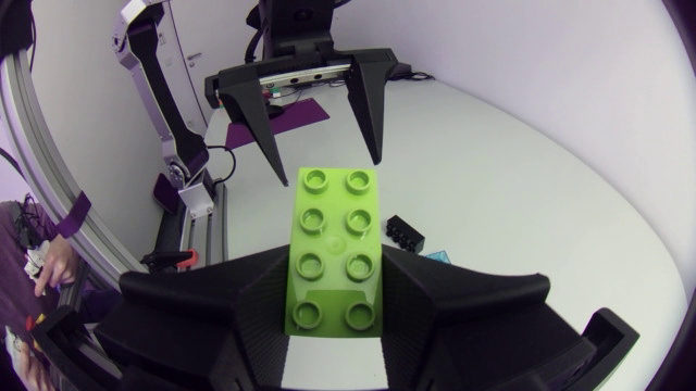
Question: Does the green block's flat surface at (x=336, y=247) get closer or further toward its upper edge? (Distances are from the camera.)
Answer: Further.

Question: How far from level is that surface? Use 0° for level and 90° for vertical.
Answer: 25°.

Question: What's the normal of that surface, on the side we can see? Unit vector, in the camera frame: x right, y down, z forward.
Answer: [0.02, -0.41, -0.91]

